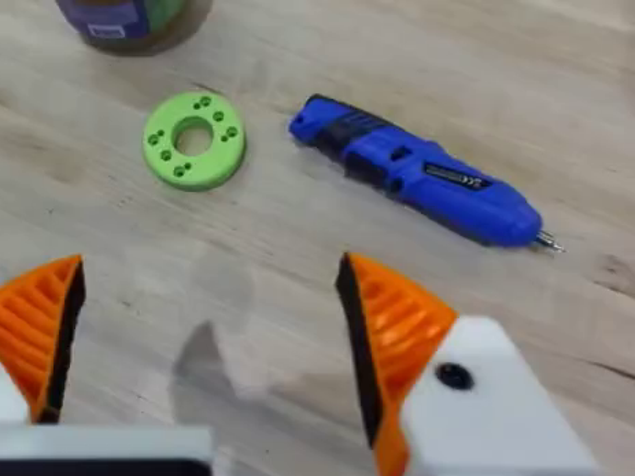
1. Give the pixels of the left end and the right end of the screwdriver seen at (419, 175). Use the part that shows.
(298, 110) and (561, 252)
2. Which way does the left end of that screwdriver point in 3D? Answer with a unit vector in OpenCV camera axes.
[-0.84, -0.53, 0.10]
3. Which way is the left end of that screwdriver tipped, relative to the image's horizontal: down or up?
Up.
